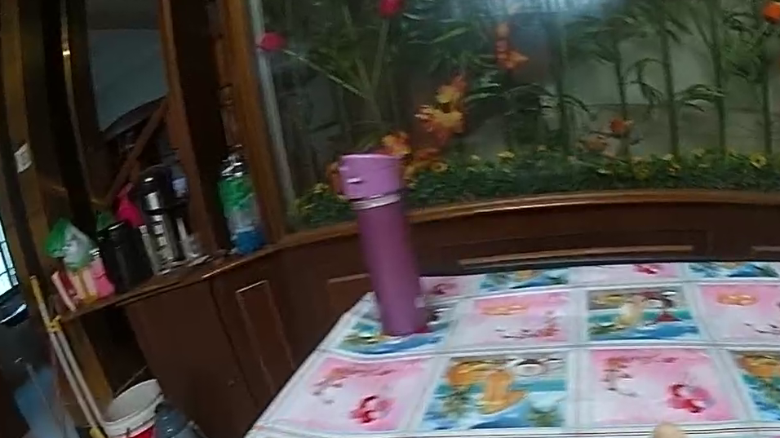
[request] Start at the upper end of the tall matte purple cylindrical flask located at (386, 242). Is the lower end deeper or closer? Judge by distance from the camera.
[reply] deeper
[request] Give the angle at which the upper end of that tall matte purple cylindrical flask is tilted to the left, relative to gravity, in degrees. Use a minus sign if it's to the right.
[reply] 2
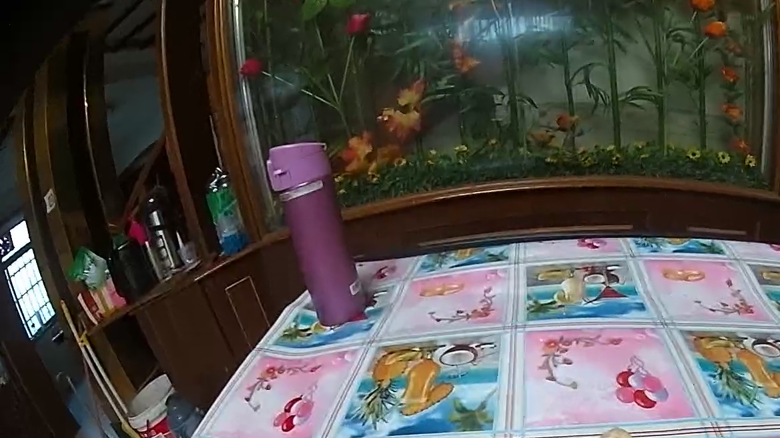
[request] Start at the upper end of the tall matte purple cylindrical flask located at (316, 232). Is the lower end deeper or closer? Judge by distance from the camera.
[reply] deeper
